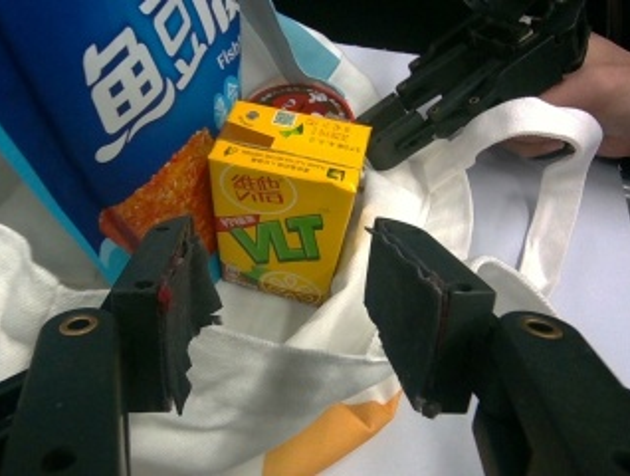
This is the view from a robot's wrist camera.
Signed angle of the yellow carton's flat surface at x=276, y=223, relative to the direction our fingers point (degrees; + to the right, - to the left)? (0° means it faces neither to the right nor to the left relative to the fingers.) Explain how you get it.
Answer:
Normal (right, down, forward): x=-0.20, y=0.77, z=-0.61
Fingers: x=-0.16, y=-0.30, z=0.94
Result: -21
